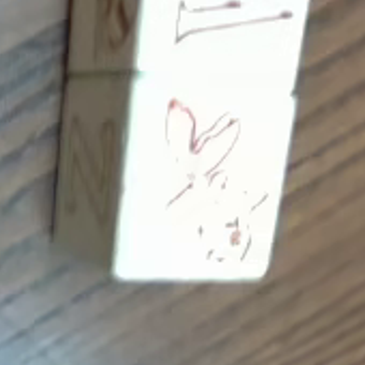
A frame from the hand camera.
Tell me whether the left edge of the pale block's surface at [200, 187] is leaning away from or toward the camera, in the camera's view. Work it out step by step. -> Normal (right, down, forward): [0.46, 0.11, -0.88]
Result: toward
